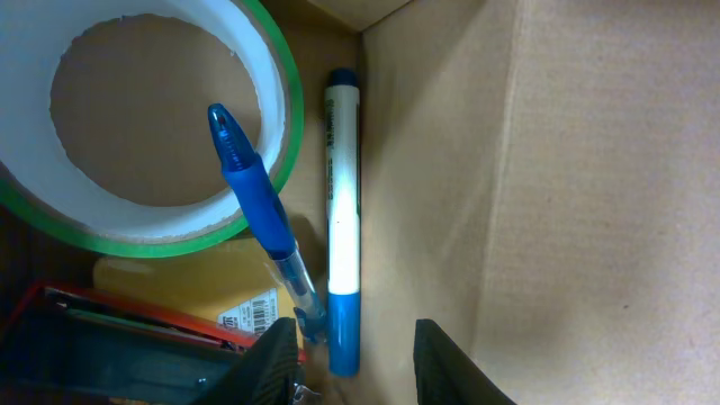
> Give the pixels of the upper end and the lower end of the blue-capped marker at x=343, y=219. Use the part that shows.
x=340, y=69 and x=346, y=376
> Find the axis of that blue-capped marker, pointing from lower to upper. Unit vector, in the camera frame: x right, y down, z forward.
[-0.02, -1.00, 0.00]
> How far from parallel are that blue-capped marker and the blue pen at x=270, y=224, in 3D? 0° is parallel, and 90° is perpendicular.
50°
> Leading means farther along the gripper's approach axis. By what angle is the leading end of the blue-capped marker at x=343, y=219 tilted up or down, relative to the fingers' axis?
Up by 66°
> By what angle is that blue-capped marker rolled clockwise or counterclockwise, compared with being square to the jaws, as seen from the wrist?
Counterclockwise by 1°
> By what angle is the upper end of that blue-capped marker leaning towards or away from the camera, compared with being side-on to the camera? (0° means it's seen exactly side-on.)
Towards the camera by 3°
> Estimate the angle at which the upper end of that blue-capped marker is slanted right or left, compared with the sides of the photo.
Left by 1°
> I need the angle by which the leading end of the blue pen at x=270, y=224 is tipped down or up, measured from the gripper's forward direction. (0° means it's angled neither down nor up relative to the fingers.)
Down by 64°
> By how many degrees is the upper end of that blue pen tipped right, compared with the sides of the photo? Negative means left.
-26
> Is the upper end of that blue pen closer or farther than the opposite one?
Closer
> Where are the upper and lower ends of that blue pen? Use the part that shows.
x=213, y=104 and x=326, y=339
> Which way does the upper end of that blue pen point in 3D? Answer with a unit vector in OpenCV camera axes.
[-0.10, -0.64, -0.76]
